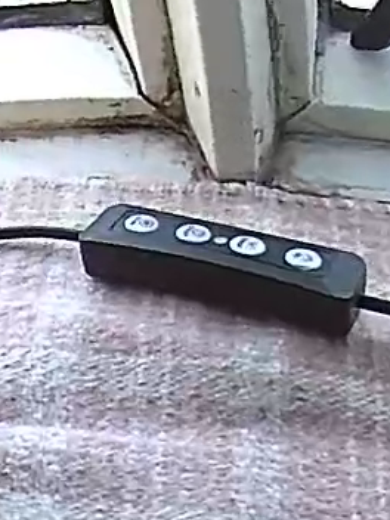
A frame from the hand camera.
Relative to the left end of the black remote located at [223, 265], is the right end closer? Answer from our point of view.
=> Yes.
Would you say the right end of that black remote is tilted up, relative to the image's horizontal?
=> No.
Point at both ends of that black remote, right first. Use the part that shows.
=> [363, 303] and [81, 235]
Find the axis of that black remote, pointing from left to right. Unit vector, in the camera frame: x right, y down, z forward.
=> (0.93, 0.17, -0.33)
